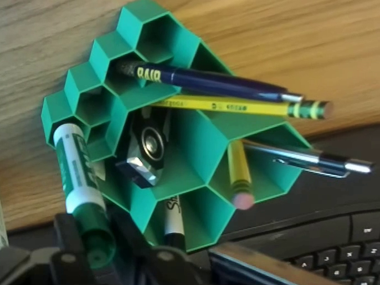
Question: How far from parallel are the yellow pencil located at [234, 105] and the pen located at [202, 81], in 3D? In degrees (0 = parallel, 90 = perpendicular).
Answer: 13°

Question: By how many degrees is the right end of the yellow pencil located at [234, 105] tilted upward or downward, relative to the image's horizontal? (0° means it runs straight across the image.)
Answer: downward by 4°

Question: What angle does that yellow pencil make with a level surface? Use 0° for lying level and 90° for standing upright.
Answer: 60°

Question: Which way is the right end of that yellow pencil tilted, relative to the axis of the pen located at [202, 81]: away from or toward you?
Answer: toward me

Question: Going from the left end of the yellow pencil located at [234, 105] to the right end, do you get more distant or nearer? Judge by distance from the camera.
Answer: nearer

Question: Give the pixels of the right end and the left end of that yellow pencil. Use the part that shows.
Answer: [332, 111] and [152, 99]

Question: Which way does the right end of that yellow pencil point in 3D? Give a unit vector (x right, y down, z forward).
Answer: [0.72, 0.16, -0.68]

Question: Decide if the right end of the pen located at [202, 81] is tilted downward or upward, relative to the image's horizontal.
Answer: downward

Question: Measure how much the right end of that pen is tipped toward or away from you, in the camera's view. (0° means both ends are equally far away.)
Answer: toward me by 35°

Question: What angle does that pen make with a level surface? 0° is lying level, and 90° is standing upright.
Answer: 58°

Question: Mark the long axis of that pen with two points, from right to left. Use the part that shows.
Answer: [301, 100] and [116, 64]

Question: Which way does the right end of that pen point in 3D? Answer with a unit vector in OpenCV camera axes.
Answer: [0.79, 0.30, -0.53]

